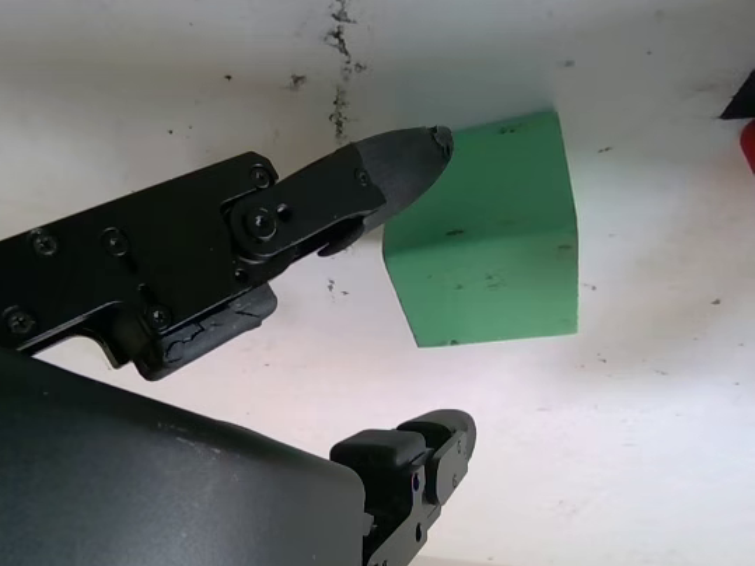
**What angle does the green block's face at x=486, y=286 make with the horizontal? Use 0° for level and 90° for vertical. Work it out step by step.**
Normal (right, down, forward): (-0.10, 0.74, -0.67)
Up: (-0.06, 0.78, -0.63)
Result: 4°

